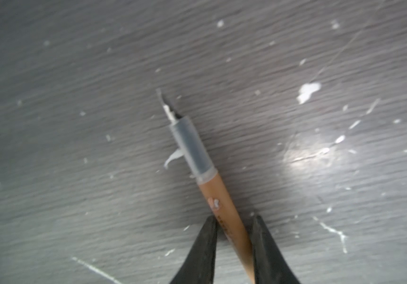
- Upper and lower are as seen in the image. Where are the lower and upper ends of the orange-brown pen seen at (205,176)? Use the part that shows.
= (259,277) and (159,88)
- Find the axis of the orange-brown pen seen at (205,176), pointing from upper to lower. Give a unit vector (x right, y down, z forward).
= x=0.48, y=0.87, z=0.06
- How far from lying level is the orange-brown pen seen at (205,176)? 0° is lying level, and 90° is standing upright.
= 5 degrees.
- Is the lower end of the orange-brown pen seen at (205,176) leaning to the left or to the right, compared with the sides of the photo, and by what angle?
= 28 degrees to the right.
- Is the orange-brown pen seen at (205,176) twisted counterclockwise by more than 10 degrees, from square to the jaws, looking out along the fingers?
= Yes.
